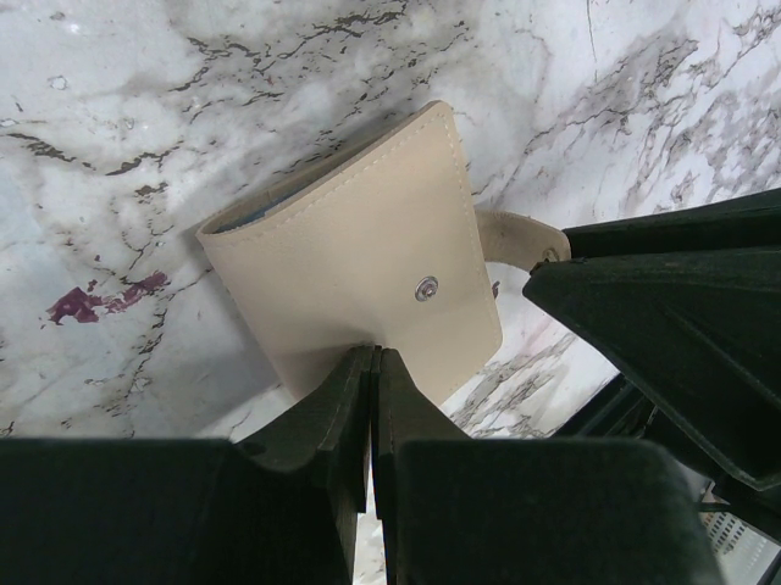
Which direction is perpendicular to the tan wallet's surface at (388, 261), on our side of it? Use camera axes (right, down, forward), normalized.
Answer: (0.56, 0.43, -0.71)
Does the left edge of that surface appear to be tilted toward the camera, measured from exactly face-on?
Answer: Yes.
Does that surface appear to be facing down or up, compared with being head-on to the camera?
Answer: Down.
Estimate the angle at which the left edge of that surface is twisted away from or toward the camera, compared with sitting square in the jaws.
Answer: 35° toward.
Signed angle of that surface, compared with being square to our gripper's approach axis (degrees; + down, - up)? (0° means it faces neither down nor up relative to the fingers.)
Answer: -18
